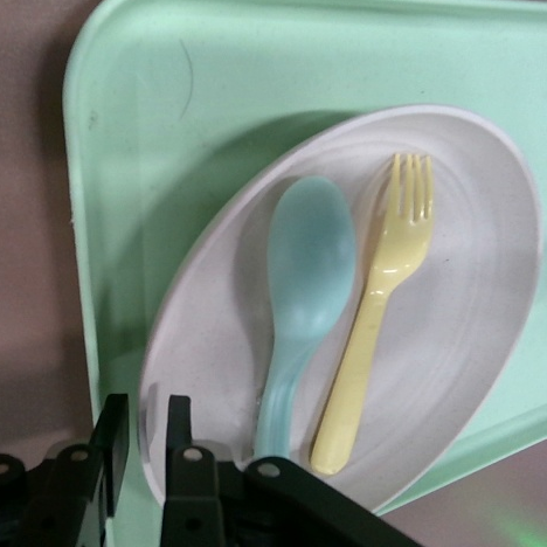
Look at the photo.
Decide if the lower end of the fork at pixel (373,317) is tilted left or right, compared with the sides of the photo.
Left
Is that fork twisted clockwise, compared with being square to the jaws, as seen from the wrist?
Yes
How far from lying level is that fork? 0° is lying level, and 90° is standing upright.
2°
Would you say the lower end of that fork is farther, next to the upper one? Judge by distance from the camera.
Yes
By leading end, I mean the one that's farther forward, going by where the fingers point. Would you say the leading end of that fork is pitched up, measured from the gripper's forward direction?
No
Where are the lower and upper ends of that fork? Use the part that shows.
(318,472) and (427,157)
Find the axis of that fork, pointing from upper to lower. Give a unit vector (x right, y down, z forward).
(-0.22, 0.92, 0.32)
